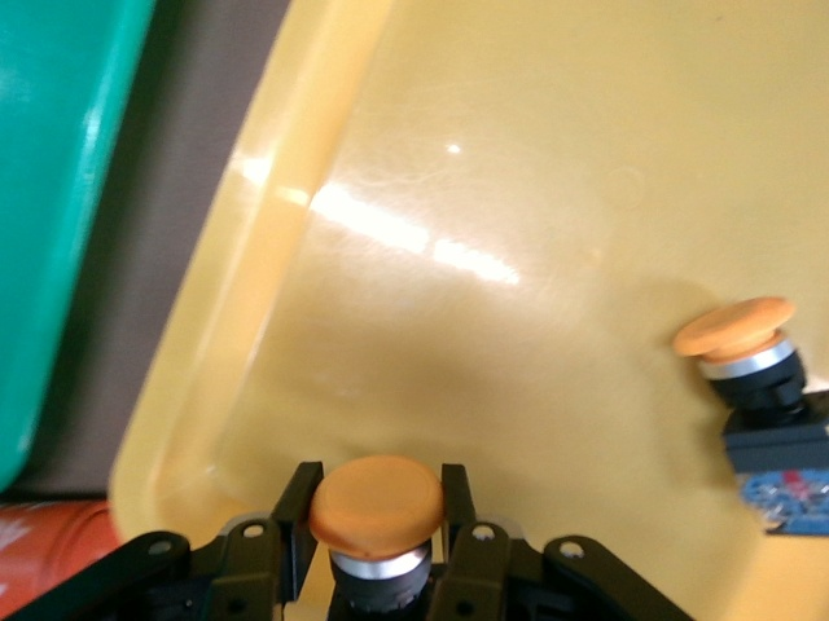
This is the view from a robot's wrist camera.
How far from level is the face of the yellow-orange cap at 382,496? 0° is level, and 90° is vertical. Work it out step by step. Normal (right, down, forward): x=-0.01, y=-0.95, z=-0.32
Up: x=-0.01, y=0.05, z=-1.00
Result: 75 degrees
